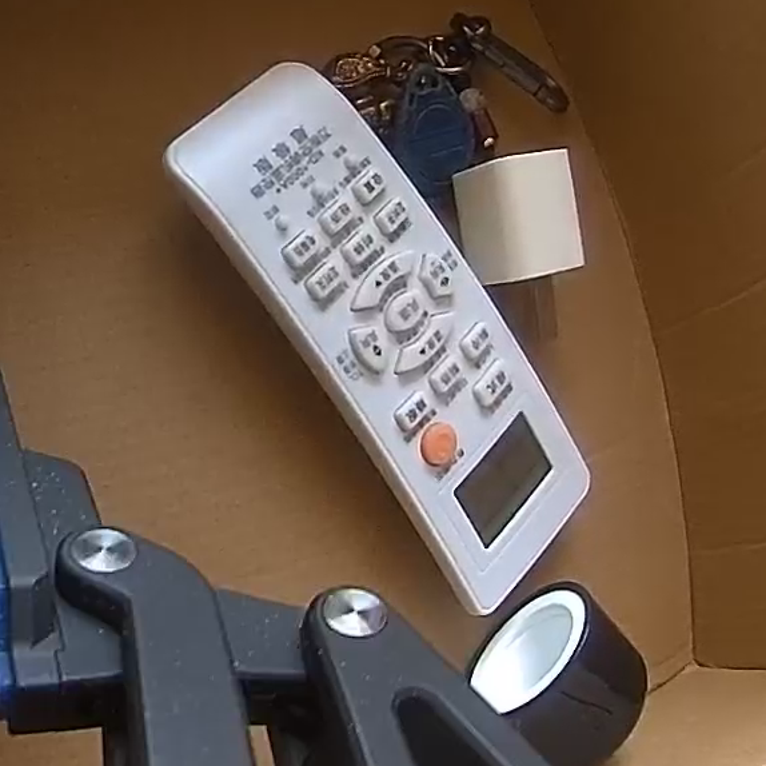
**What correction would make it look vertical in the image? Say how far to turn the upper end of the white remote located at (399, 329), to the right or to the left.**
turn it to the right by 34 deg

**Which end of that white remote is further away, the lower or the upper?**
the lower end

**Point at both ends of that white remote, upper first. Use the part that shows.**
(226, 96) and (543, 574)

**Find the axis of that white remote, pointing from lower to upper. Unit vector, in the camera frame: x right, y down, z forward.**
[-0.56, -0.78, -0.26]

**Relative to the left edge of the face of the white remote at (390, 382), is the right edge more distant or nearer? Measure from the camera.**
more distant

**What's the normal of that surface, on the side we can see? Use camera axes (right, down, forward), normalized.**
[0.52, -0.08, -0.85]

